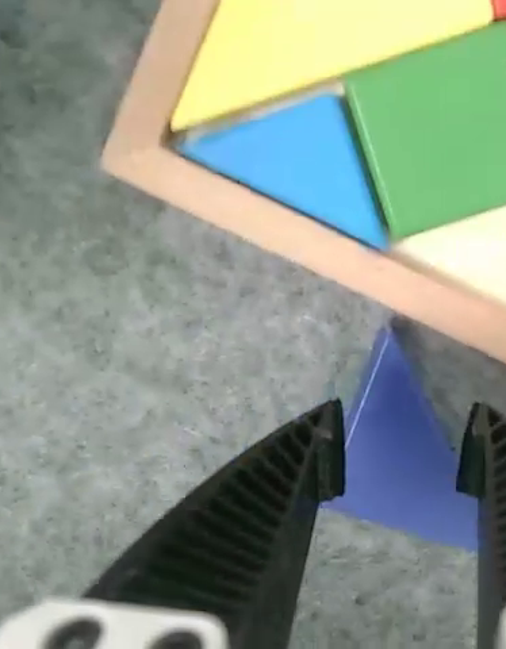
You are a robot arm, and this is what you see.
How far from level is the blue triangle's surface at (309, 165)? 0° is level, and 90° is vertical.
1 degree.
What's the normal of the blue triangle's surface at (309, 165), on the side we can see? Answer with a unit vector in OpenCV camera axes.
x=-0.15, y=0.23, z=-0.96
